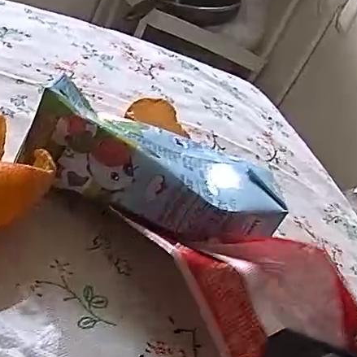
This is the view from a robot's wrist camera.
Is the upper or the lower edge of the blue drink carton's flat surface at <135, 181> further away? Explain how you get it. Normal (right, down, forward): [0.06, 0.35, -0.93]
Result: lower
